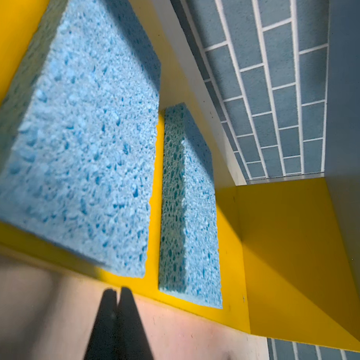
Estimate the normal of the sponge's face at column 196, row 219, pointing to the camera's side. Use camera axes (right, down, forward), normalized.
x=0.94, y=-0.13, z=-0.33

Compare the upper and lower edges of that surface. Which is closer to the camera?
the lower edge

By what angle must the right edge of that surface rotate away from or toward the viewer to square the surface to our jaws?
turn it 56 deg toward the viewer

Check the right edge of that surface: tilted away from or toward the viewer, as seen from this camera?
away from the viewer

